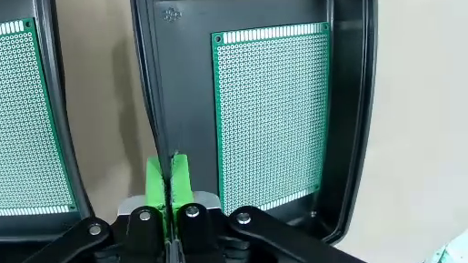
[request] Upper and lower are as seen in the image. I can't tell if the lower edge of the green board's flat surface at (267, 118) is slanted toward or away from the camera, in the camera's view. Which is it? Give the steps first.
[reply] Normal (right, down, forward): [0.40, 0.38, -0.83]
Result: Away
